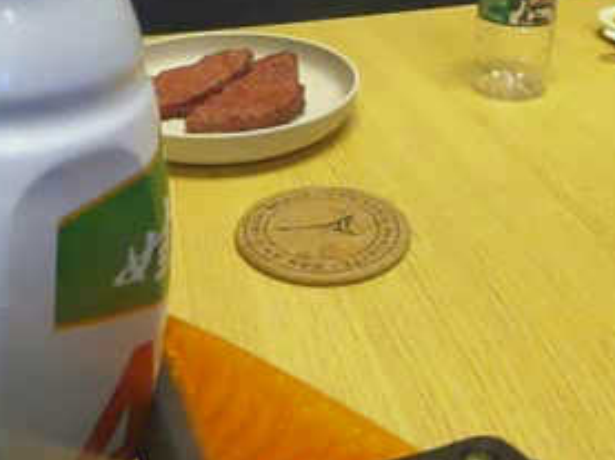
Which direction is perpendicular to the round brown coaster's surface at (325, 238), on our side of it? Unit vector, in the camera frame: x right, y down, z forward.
(0.06, -0.82, -0.56)
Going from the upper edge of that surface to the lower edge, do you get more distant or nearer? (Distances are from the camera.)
Nearer
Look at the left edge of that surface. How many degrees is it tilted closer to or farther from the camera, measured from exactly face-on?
8 degrees closer to the camera
